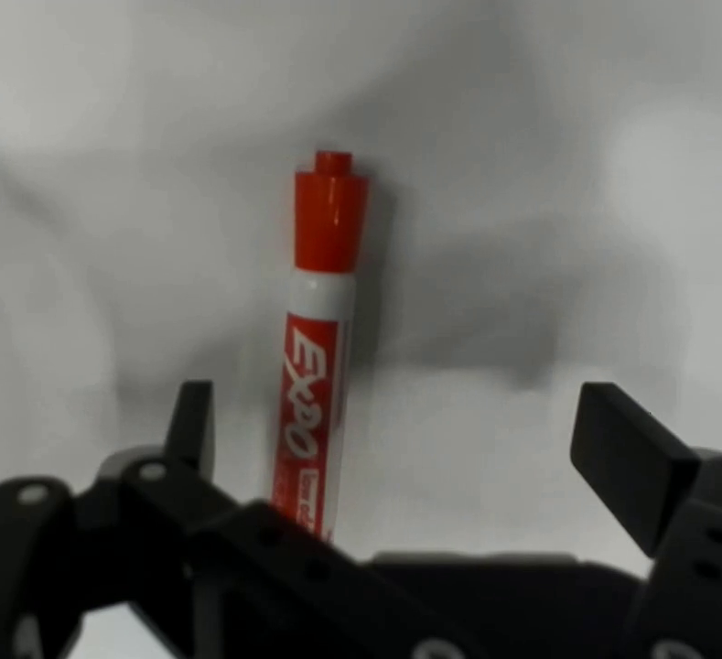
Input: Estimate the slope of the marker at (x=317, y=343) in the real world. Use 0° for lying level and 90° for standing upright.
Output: 3°.
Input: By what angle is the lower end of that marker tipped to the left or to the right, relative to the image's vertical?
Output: 5° to the left.
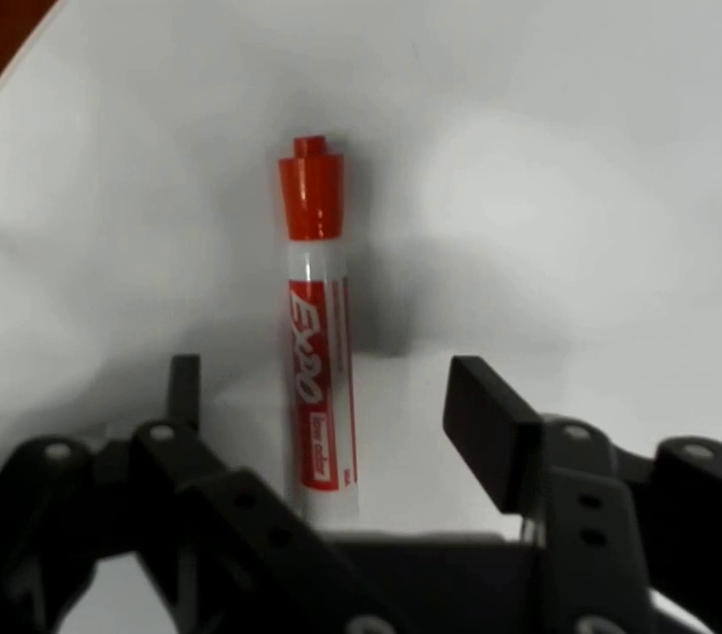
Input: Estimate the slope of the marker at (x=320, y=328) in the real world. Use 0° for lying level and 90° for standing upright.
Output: 1°.
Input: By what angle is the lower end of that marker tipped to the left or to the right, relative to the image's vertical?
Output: 3° to the right.
